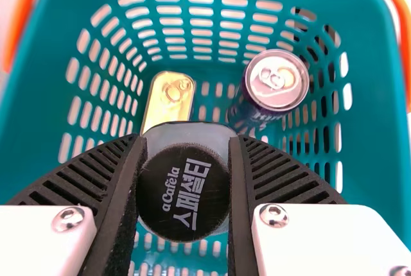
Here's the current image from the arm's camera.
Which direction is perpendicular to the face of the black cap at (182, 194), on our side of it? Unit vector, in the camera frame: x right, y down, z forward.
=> (-0.03, 0.07, -1.00)
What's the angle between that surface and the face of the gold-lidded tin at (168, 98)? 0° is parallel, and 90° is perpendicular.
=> 11 degrees
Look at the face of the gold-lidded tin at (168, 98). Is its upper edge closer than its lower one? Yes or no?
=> no
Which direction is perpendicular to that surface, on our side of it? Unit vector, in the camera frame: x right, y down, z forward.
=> (-0.02, -0.13, -0.99)
